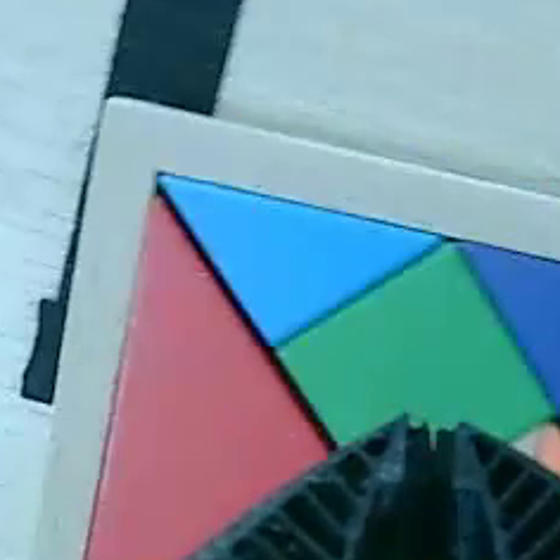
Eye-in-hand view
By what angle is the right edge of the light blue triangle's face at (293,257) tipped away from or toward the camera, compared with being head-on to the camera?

Toward the camera by 15°

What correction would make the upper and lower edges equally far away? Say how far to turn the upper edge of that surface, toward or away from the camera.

Turn it away from the camera by 6°

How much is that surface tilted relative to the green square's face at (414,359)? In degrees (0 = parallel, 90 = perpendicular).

2°

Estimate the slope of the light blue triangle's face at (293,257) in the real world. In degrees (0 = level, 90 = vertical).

4°

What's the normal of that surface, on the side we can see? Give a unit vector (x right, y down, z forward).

[-0.27, 0.13, -0.95]

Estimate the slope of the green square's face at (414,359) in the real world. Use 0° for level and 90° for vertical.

3°

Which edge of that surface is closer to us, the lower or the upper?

The upper edge

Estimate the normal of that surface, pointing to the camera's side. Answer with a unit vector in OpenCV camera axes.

[-0.24, 0.13, -0.96]

